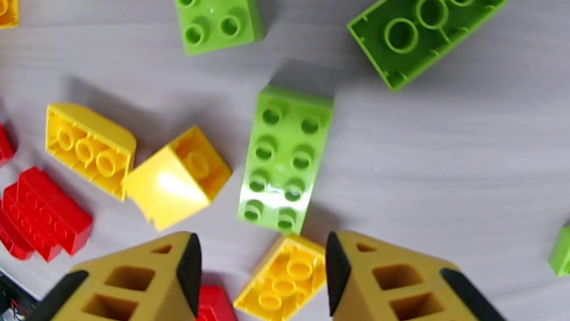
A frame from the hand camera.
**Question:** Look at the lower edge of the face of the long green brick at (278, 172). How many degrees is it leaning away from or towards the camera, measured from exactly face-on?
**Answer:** 24 deg away from the camera

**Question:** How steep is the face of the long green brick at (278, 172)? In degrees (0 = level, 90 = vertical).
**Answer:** 2 deg

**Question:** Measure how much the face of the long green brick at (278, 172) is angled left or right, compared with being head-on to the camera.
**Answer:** 10 deg left

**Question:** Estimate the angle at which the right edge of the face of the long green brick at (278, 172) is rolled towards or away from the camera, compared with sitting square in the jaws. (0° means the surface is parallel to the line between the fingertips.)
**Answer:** 10 deg towards the camera

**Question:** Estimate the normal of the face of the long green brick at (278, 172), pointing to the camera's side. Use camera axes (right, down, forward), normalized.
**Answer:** (-0.14, 0.36, -0.92)

